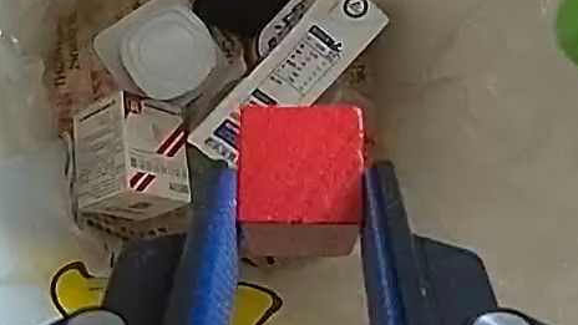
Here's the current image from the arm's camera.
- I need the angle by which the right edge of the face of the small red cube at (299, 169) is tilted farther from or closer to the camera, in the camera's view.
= Closer to the camera by 1°.
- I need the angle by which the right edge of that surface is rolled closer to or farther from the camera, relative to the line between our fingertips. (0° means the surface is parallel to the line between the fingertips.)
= Closer to the camera by 1°.
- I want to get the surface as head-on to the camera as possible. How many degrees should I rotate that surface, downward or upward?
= Turn it downward by 20°.
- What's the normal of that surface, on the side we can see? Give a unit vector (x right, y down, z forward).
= x=-0.02, y=-0.35, z=-0.94
